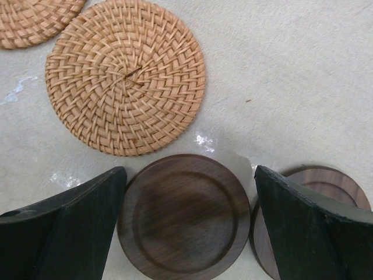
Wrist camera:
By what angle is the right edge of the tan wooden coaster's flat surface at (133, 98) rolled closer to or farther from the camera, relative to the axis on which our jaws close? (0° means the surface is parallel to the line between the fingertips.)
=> 5 degrees farther
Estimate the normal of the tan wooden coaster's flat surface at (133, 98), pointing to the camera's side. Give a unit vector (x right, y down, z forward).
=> x=0.06, y=0.05, z=-1.00
